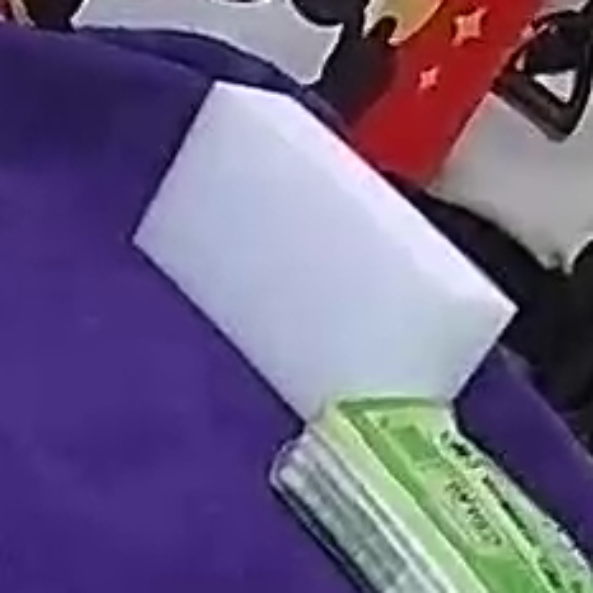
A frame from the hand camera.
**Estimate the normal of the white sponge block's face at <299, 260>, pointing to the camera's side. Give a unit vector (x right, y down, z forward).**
x=-0.56, y=-0.04, z=-0.83

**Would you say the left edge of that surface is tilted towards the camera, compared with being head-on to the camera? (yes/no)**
no

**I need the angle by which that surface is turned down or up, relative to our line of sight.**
up by 4 degrees

